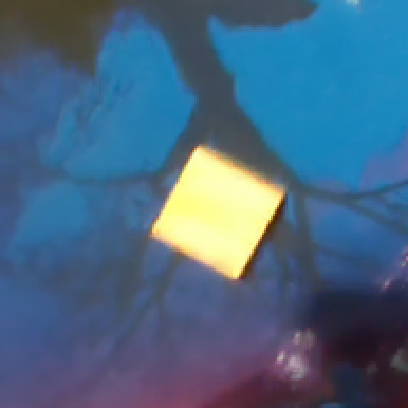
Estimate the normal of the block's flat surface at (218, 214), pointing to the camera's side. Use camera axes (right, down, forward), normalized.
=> x=-0.12, y=0.10, z=-0.99
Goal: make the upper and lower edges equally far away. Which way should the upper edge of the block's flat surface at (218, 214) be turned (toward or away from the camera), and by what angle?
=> turn it 7° away from the camera
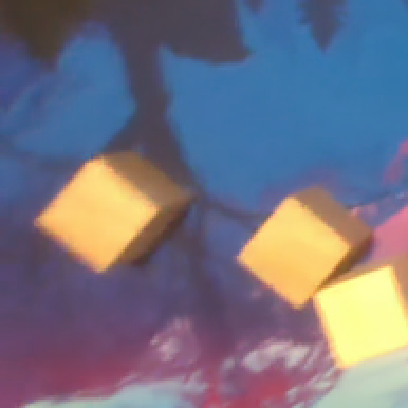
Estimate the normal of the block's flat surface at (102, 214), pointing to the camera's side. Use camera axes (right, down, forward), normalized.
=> x=-0.38, y=0.12, z=-0.92
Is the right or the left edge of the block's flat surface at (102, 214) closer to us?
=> the right edge
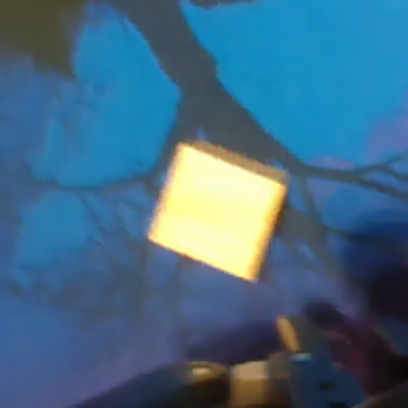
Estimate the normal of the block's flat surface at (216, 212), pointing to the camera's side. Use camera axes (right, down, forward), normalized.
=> x=-0.12, y=0.13, z=-0.98
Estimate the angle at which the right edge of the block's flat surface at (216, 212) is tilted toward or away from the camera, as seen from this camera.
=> 6° toward the camera
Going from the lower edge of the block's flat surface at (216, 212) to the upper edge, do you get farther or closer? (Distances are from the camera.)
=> closer
